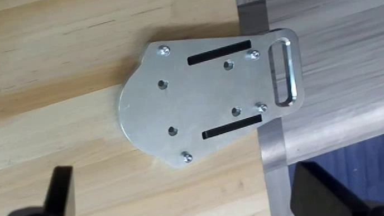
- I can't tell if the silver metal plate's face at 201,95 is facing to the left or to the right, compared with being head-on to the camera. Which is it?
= Right
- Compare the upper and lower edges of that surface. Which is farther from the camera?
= Lower
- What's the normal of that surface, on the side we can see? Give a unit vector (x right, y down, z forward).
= (0.41, 0.19, -0.89)
